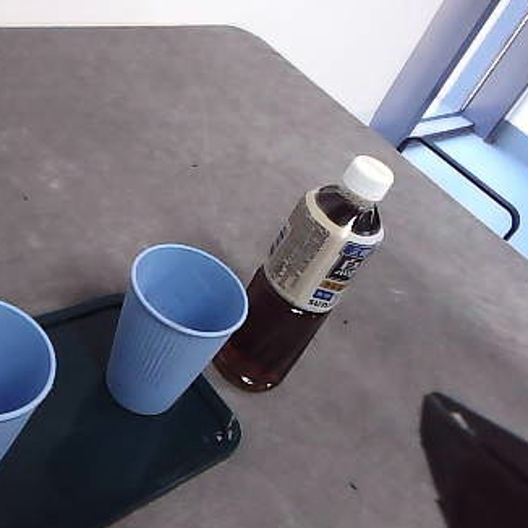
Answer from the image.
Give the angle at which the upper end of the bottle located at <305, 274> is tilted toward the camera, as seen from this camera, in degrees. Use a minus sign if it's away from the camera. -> 38
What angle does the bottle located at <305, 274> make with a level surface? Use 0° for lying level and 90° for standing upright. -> 84°
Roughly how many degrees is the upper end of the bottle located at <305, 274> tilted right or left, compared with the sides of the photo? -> 29° right
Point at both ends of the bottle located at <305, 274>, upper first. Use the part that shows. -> <371, 156> and <241, 389>
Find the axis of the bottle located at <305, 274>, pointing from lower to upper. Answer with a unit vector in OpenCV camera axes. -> (0.35, -0.71, -0.61)
